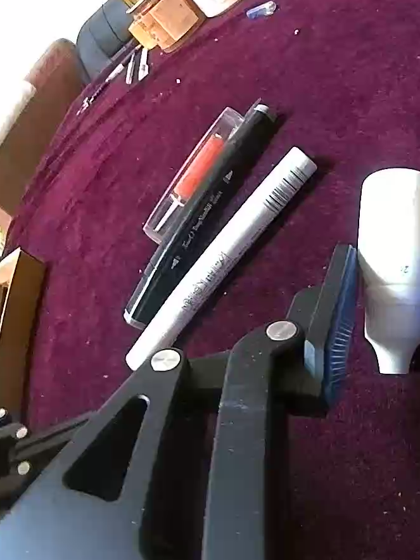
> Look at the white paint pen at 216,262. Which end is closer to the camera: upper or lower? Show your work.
Ends: upper 307,156; lower 131,369
Axis, lower to upper (right, down, forward): (0.60, -0.71, -0.37)
Result: Upper
